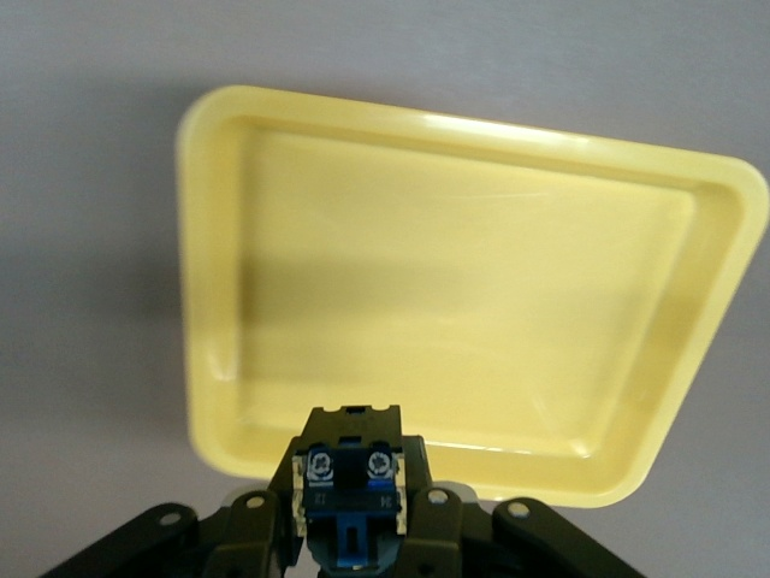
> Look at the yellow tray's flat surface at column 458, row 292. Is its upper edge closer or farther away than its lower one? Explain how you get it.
Normal (right, down, forward): (0.00, 0.39, -0.92)
Result: closer
